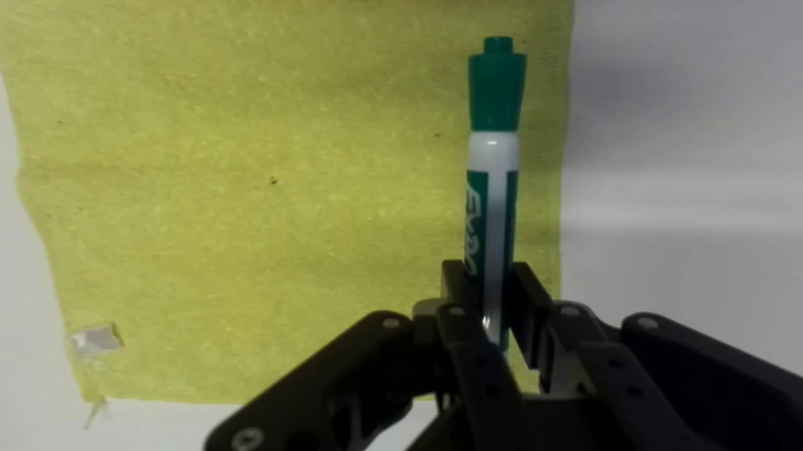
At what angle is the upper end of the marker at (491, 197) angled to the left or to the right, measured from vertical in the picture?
To the right by 1 degree.
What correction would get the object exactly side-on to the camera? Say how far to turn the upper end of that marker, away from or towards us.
Turn it away from us by 5 degrees.
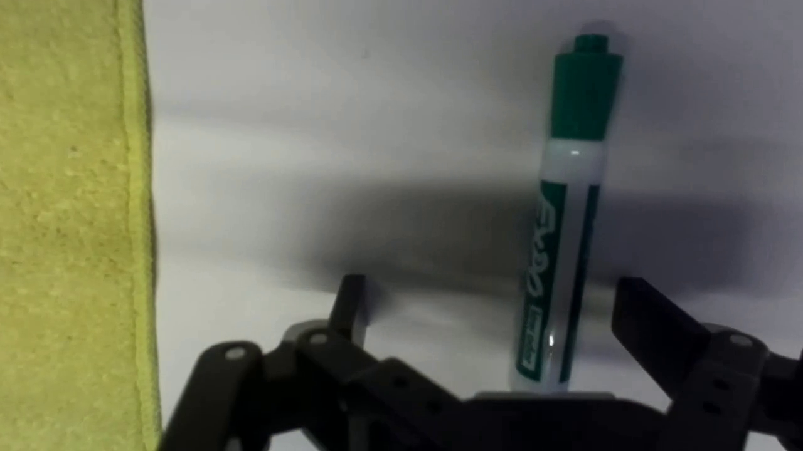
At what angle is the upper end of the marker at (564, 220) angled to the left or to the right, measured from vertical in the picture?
To the right by 9 degrees.
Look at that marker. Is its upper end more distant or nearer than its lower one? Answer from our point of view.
Nearer.
